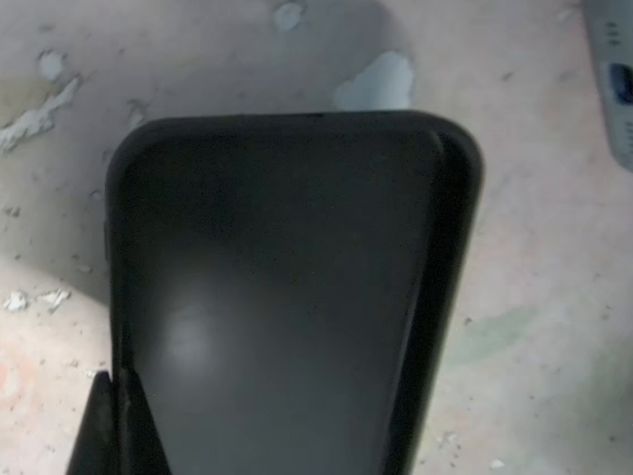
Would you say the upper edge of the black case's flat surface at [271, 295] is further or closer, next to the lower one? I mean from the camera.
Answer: closer
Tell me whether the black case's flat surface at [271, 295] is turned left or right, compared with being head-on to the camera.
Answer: right
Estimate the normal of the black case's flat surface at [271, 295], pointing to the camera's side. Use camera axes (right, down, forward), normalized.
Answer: (0.49, 0.46, -0.74)
